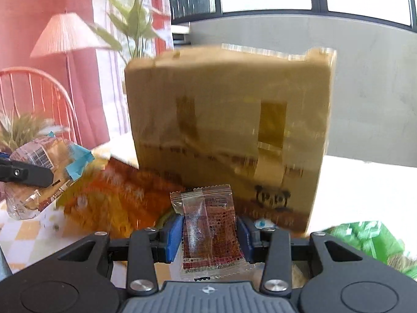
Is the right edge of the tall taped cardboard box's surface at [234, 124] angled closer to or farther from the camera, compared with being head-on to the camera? Closer to the camera.
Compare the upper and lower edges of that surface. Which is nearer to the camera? The upper edge.
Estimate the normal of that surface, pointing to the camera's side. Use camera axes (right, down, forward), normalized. (-0.49, 0.40, -0.78)
